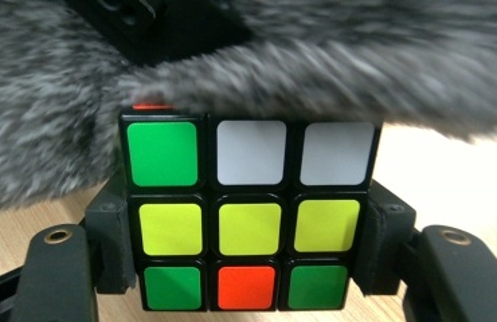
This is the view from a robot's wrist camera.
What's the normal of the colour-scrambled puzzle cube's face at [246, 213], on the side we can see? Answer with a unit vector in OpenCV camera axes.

x=0.13, y=0.31, z=-0.94

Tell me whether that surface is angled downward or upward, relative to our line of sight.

down

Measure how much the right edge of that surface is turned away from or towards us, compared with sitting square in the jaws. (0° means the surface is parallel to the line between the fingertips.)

0 degrees

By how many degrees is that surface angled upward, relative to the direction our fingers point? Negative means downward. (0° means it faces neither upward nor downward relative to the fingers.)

0

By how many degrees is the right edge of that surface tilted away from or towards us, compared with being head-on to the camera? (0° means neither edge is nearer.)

7 degrees away

